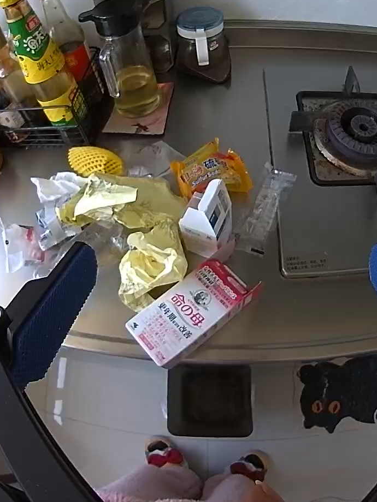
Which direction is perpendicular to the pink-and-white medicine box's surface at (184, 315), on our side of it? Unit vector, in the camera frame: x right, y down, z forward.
(-0.08, -0.38, -0.92)
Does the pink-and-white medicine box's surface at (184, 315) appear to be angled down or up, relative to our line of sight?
up
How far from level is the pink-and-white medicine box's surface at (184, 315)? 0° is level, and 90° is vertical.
3°
